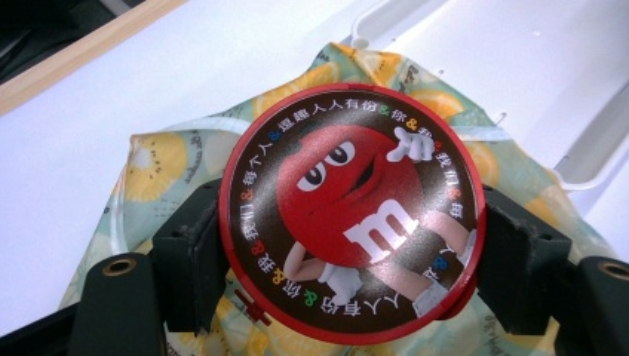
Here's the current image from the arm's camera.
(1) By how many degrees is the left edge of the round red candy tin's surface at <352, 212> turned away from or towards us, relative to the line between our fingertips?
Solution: 1° away from us
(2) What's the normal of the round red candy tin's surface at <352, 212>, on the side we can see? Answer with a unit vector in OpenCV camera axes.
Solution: [-0.01, -0.19, -0.98]
